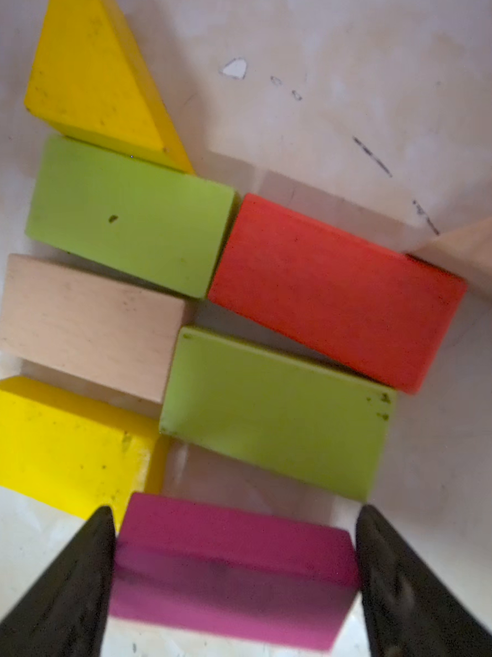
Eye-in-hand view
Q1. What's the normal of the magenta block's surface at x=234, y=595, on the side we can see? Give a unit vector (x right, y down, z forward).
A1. [0.00, 0.29, -0.96]

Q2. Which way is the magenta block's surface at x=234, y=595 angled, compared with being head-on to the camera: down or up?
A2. down

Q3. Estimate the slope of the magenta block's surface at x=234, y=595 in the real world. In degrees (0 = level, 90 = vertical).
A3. 15°

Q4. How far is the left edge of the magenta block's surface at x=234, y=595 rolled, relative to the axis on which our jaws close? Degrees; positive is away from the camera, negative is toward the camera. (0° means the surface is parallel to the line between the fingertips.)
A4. 2

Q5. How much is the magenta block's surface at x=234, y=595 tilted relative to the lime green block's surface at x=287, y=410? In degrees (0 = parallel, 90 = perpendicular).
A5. 15°

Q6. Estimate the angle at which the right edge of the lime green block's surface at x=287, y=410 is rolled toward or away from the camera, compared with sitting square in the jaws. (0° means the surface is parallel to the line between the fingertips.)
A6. 12° toward

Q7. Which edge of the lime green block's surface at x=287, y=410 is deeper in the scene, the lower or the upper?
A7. lower

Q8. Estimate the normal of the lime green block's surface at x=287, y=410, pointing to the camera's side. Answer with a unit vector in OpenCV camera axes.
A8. [-0.16, 0.09, -0.98]

